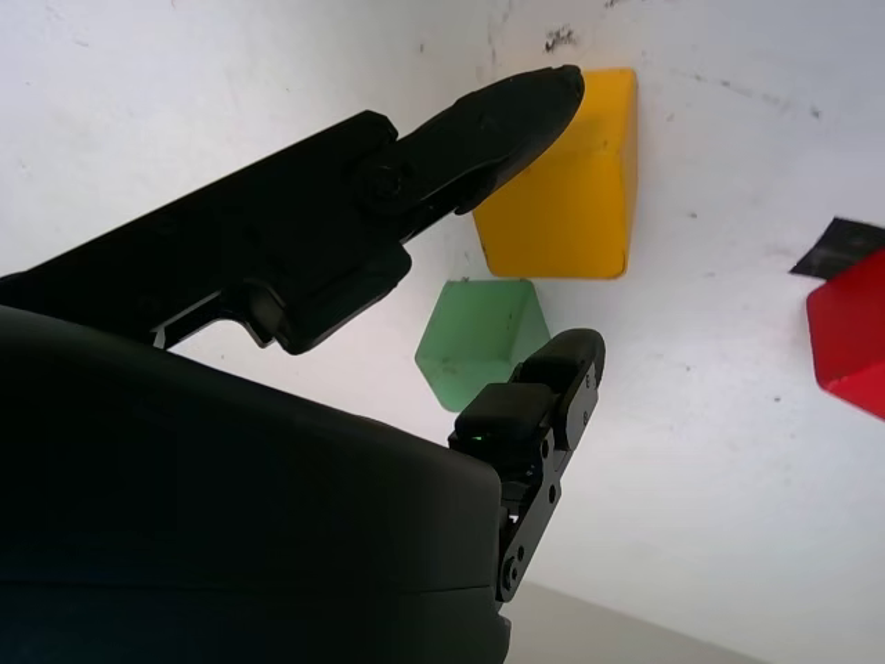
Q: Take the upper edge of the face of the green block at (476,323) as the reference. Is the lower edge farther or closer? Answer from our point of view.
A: Closer.
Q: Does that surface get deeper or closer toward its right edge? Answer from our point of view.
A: Closer.
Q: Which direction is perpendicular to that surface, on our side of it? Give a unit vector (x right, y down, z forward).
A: [-0.33, -0.66, -0.68]
